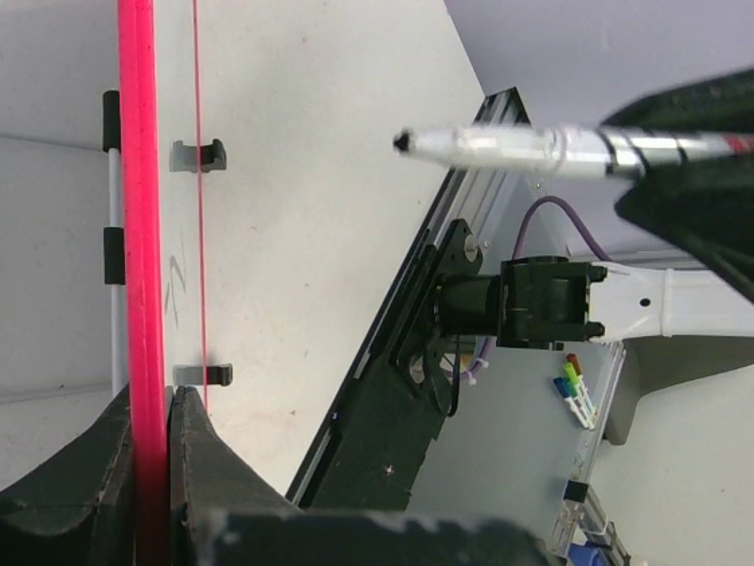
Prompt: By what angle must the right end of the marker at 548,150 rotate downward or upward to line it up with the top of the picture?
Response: turn it up by 2°

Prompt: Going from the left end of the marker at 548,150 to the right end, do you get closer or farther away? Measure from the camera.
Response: farther away

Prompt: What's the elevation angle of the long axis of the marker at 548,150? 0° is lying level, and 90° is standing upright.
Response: 36°

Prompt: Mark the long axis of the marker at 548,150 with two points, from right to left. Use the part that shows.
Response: 751,155 and 393,144

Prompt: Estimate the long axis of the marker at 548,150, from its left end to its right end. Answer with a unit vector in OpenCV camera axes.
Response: (0.94, 0.03, 0.33)

